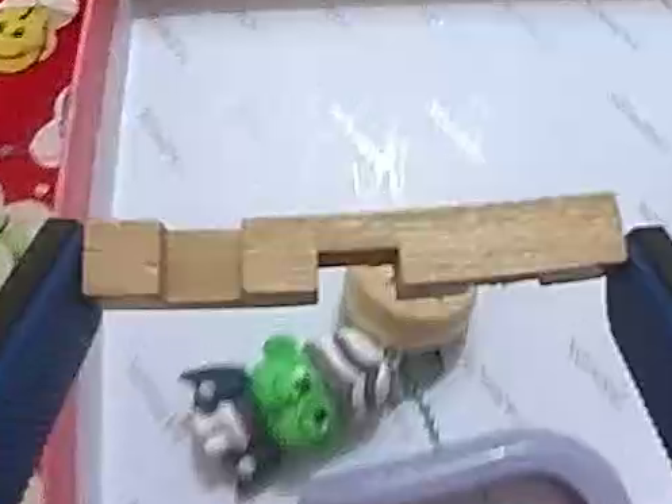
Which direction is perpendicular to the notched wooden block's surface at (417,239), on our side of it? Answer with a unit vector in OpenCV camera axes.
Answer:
x=0.01, y=-0.28, z=-0.96
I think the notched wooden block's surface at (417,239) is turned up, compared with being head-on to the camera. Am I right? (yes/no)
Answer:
yes
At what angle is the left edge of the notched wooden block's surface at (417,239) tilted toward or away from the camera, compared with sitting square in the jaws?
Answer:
0°
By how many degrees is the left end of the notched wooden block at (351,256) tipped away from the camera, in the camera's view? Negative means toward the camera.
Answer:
-3
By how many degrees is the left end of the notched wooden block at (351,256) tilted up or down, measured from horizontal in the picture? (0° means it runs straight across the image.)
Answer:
down by 5°
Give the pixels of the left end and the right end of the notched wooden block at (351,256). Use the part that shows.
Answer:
(77,271) and (624,223)
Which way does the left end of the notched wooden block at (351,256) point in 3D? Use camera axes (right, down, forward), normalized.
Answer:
x=-1.00, y=0.09, z=-0.02
